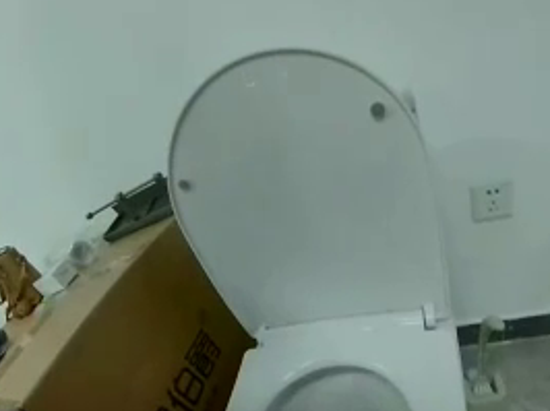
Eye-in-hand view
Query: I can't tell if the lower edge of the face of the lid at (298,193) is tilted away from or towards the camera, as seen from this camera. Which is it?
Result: away
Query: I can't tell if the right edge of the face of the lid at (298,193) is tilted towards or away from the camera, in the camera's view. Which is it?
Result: towards
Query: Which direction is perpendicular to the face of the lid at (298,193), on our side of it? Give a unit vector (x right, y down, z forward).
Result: (-0.31, 0.36, -0.88)
